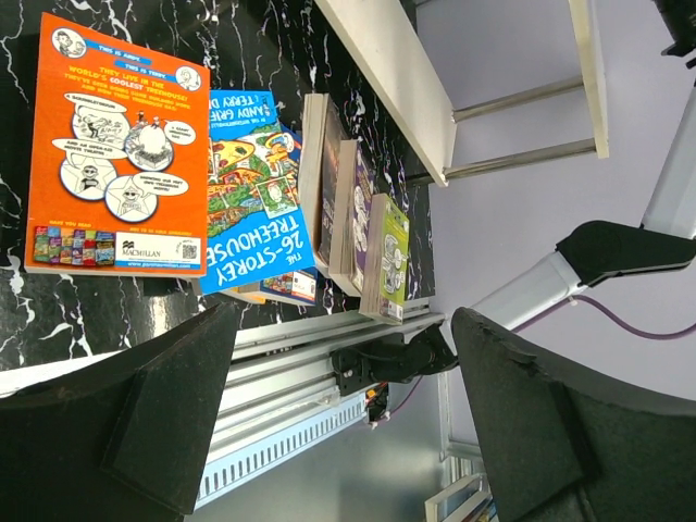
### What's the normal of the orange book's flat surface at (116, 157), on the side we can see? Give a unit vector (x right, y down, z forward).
x=0.59, y=-0.12, z=-0.80

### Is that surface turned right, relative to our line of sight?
yes

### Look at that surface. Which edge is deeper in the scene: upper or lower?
upper

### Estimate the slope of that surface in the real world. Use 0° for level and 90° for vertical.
18 degrees

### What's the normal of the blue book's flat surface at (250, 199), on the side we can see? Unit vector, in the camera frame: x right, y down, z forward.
x=0.59, y=-0.14, z=-0.80

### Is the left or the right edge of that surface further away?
right

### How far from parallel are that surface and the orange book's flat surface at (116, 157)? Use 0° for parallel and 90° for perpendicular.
1 degree

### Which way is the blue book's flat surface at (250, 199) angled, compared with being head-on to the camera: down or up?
up

